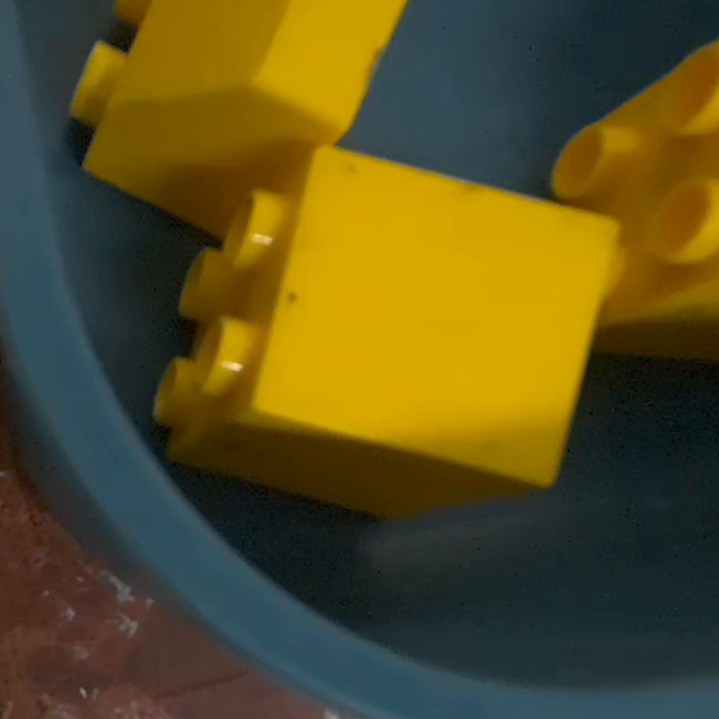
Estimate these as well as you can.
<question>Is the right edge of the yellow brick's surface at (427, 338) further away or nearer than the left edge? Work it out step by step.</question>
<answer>Normal (right, down, forward): (0.48, -0.23, -0.85)
Result: further away</answer>
